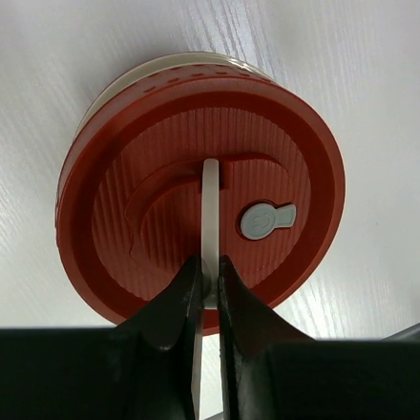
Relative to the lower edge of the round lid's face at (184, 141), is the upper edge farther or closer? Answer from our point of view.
closer

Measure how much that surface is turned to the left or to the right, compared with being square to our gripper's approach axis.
to the right by 16°

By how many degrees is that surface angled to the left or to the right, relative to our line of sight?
to the right by 11°

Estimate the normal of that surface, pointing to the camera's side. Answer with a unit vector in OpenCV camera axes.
[0.24, 0.44, -0.86]

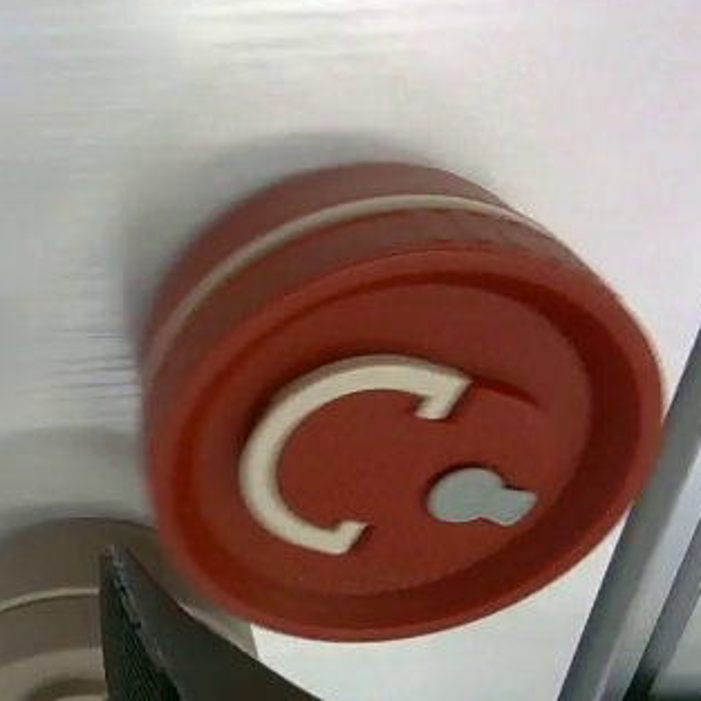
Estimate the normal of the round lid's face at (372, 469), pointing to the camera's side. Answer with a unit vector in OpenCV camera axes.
[0.25, 0.50, -0.83]

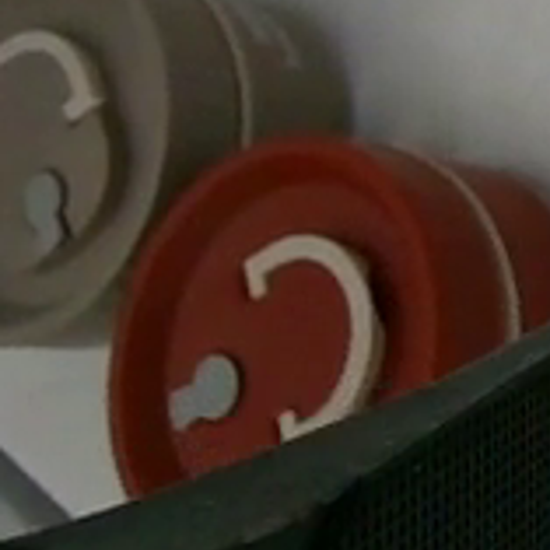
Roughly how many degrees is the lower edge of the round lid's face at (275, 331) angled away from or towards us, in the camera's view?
towards us by 11°

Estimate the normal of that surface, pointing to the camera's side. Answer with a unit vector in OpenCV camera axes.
[-0.75, -0.15, -0.64]

